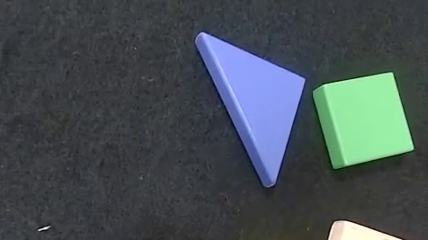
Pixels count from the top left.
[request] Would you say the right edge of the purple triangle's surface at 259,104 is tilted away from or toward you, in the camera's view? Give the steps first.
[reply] Normal (right, down, forward): x=0.38, y=-0.31, z=-0.87
Result: away from me
